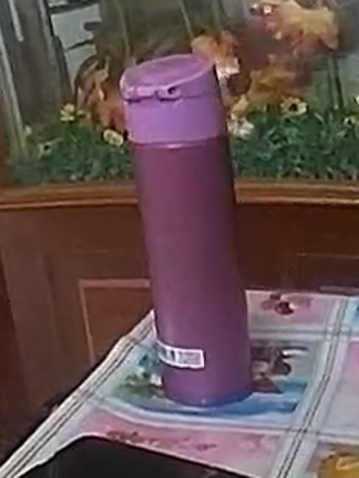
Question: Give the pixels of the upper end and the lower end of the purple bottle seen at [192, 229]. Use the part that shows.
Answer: [168, 54] and [206, 406]

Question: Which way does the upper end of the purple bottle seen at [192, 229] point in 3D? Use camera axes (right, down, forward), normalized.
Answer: x=-0.07, y=-0.97, z=-0.23

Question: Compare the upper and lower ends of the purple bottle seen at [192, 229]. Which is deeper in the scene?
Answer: the lower end

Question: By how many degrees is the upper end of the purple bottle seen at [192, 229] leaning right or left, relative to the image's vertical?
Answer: left by 6 deg

